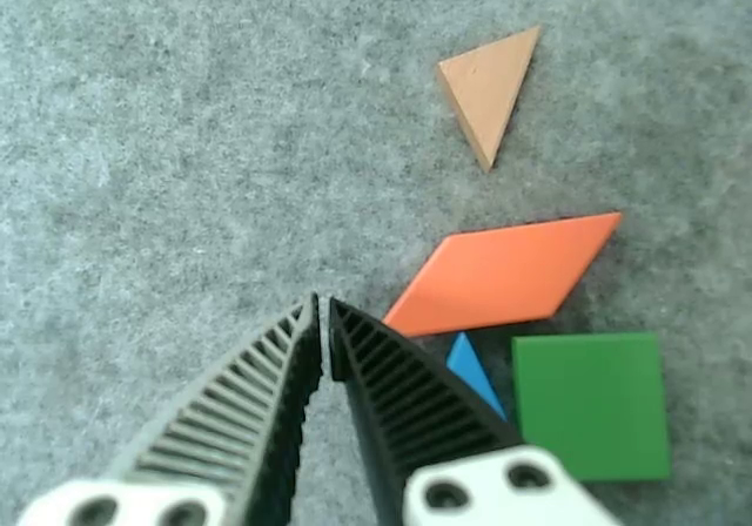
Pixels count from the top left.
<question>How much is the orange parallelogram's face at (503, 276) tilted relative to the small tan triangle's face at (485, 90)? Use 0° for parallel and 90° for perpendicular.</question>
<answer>1°.</answer>
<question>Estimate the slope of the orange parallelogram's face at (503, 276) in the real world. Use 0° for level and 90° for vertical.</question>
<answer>3°.</answer>
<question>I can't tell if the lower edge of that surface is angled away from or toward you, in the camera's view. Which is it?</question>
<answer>Toward.</answer>
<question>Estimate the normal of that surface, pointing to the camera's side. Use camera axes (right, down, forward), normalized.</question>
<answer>[-0.06, -0.18, -0.98]</answer>
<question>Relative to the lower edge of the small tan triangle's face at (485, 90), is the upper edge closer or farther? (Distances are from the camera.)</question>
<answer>Farther.</answer>
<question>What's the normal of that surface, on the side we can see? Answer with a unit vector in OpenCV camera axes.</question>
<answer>[-0.05, -0.16, -0.98]</answer>
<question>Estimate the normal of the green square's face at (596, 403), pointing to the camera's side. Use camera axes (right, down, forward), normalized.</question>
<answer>[-0.06, -0.15, -0.99]</answer>
